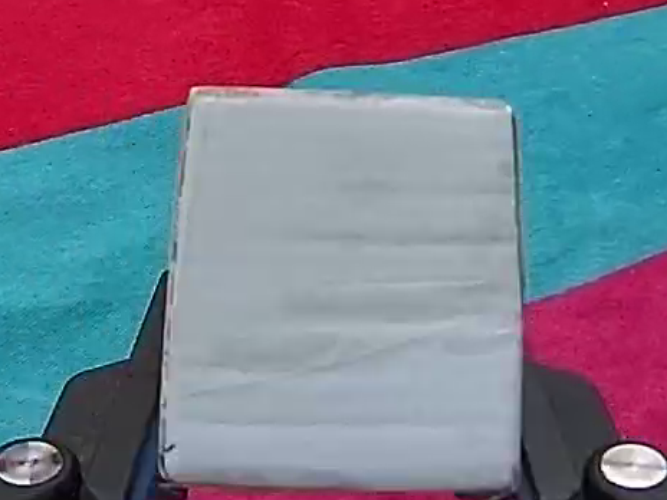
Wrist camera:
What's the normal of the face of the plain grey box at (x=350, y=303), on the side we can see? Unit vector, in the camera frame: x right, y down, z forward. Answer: (0.03, -0.25, -0.97)
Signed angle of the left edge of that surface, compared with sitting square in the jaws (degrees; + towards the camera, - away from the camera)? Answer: 0
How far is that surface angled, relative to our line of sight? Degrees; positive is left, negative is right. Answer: -3
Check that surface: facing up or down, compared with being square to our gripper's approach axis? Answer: Up
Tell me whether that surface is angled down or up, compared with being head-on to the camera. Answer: Up
